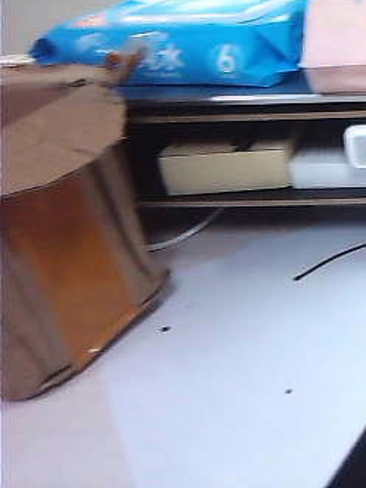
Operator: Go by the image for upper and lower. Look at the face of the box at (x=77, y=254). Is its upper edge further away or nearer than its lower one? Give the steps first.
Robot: Normal (right, down, forward): x=0.80, y=0.11, z=-0.60
Result: nearer
